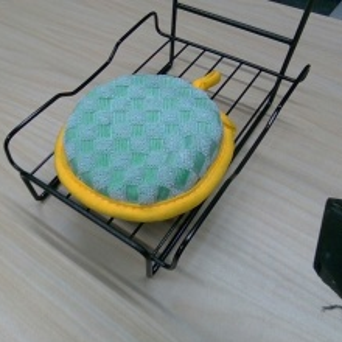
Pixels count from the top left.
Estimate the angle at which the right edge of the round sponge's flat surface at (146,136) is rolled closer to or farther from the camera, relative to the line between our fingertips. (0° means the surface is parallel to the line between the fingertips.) 7° closer
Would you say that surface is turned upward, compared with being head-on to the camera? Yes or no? yes
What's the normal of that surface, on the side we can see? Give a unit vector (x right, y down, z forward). x=0.02, y=-0.56, z=-0.83
